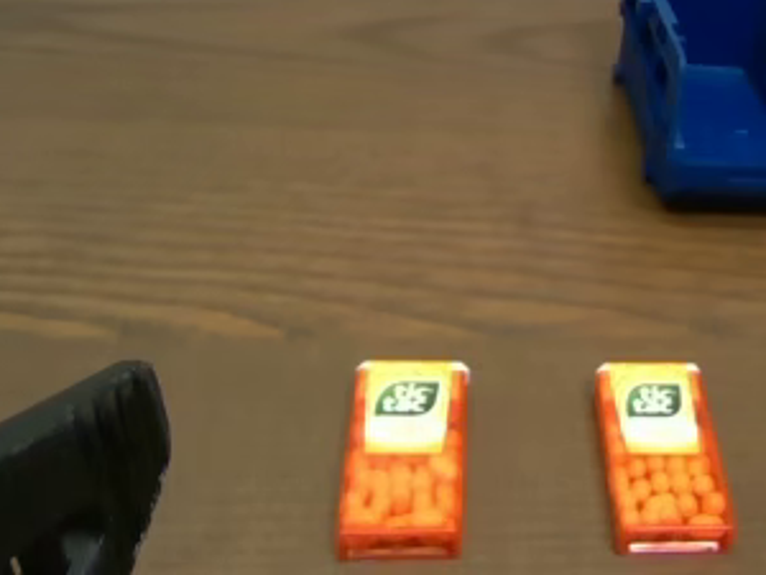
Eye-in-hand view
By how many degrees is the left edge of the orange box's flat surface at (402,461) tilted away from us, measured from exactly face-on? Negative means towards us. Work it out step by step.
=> Normal (right, down, forward): (-0.07, -0.63, -0.77)
Result: 4
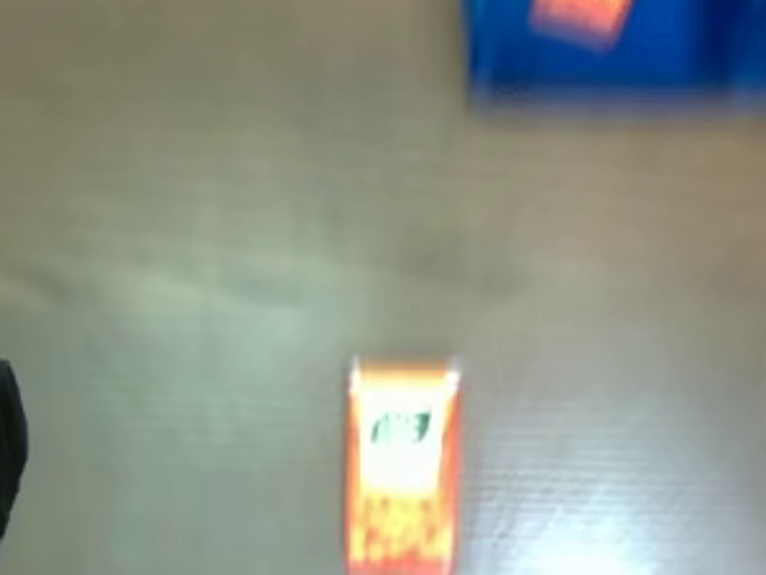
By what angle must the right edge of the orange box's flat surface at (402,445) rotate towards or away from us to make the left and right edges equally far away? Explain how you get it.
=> Normal (right, down, forward): (-0.14, -0.07, -0.99)
Result: Turn it 7 degrees away from us.
